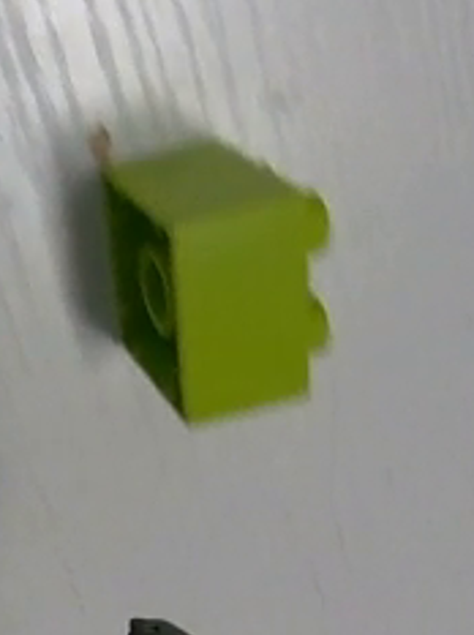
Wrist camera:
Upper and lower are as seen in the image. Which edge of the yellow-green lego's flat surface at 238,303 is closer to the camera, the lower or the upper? The upper edge.
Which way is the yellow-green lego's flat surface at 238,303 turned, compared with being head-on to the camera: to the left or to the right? To the right.
